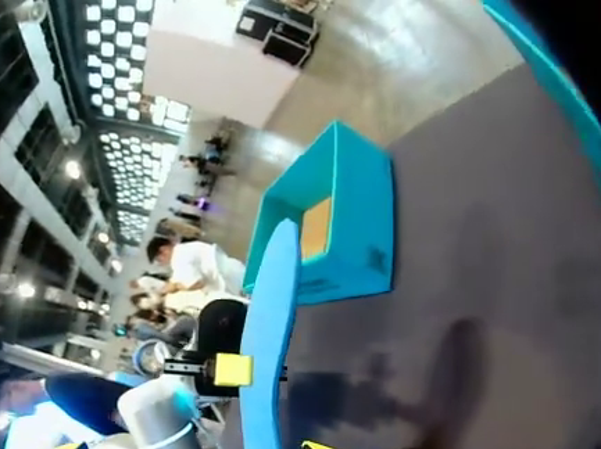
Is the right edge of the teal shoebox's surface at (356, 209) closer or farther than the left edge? farther
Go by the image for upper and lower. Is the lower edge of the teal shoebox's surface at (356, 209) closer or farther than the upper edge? closer
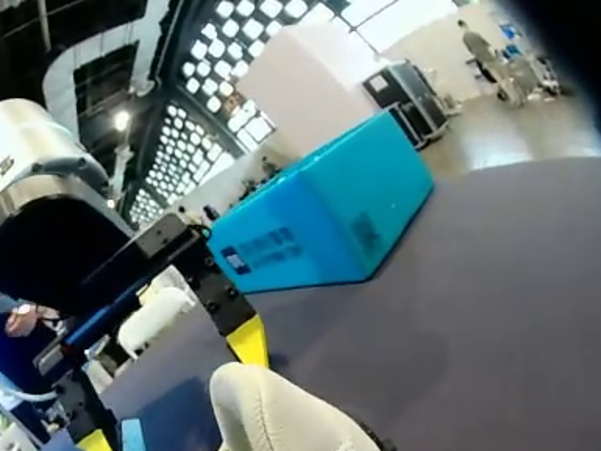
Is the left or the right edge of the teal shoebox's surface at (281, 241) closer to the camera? right
